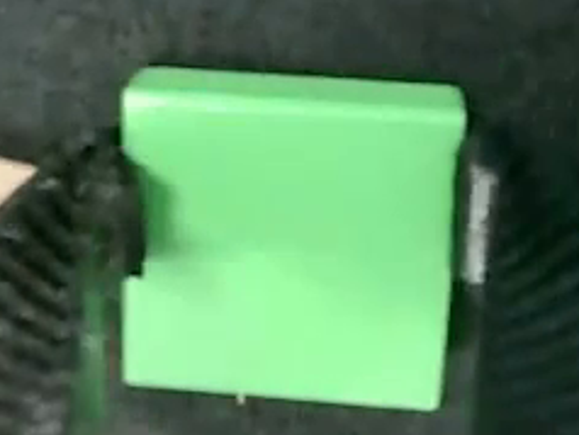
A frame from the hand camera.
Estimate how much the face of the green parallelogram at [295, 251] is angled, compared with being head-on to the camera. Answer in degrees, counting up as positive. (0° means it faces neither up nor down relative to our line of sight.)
-31
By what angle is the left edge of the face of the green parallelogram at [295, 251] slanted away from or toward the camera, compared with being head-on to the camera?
5° away from the camera
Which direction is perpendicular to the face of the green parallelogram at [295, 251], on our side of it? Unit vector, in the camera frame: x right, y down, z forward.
(-0.09, 0.49, -0.87)
